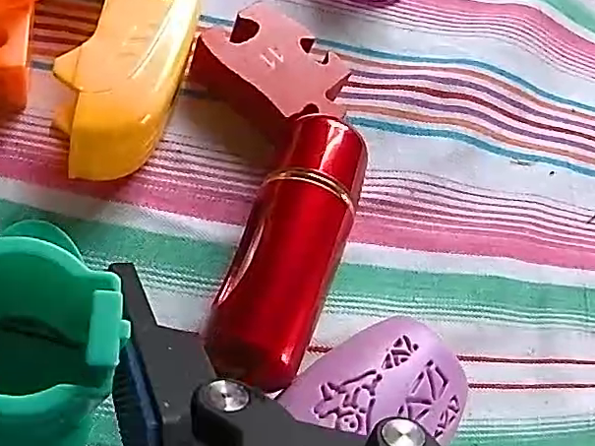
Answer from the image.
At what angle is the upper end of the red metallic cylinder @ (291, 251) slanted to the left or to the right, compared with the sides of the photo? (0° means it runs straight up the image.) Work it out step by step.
Ends: upper (331, 117); lower (242, 382)
Result: 19° to the right
